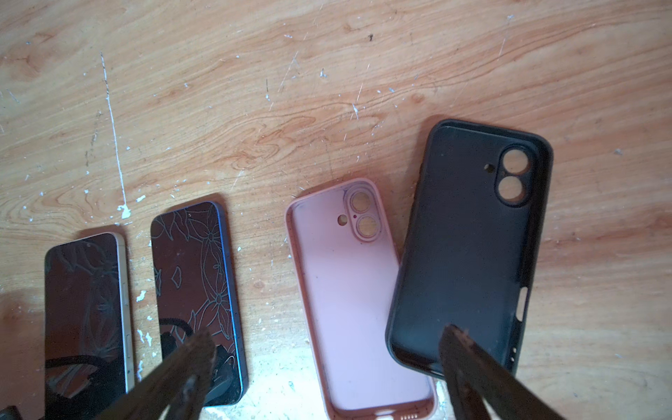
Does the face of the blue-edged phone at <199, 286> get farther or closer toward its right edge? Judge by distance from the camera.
Closer.
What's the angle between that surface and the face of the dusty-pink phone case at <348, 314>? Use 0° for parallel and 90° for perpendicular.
3°.
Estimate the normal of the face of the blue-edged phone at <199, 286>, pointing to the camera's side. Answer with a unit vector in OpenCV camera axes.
x=-0.20, y=-0.07, z=-0.98
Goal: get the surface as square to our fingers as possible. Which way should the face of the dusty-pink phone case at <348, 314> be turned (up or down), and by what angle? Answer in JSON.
{"turn": "down", "degrees": 33}
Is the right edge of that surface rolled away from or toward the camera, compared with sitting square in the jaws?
Toward.
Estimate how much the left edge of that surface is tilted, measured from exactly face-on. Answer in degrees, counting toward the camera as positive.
-7
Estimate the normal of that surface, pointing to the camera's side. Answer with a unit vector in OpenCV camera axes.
x=-0.16, y=-0.10, z=-0.98
